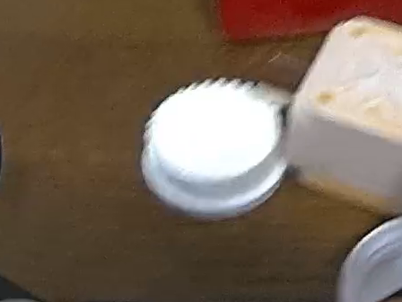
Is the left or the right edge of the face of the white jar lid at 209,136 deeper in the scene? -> The left edge
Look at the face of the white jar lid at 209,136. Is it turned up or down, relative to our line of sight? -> Up
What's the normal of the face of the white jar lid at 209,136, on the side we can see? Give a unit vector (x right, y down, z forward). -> (-0.13, -0.54, -0.83)
